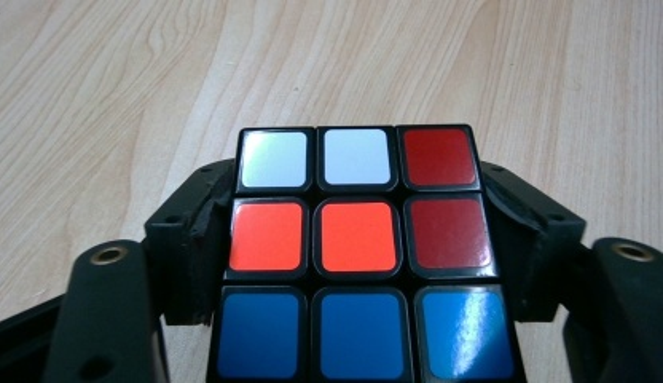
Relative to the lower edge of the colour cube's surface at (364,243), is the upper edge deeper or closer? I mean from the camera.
deeper

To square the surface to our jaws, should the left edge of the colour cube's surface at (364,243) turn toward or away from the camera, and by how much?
turn it 1° toward the camera

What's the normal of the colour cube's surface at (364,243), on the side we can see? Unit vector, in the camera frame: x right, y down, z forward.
x=-0.01, y=-0.49, z=-0.87

